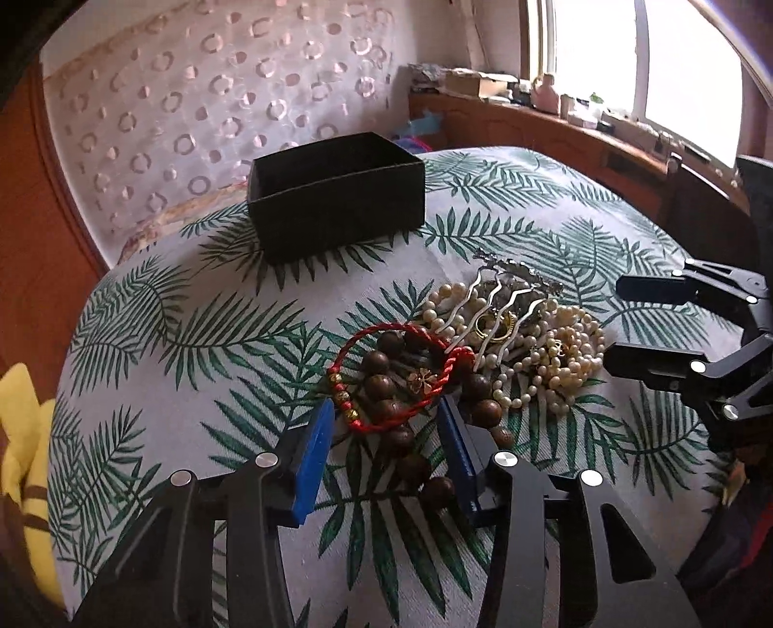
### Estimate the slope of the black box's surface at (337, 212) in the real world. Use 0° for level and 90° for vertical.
90 degrees

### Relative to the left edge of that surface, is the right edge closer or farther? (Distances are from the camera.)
Farther

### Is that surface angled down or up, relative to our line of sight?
Down

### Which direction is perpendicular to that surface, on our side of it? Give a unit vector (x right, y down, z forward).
(0.34, 0.68, -0.65)

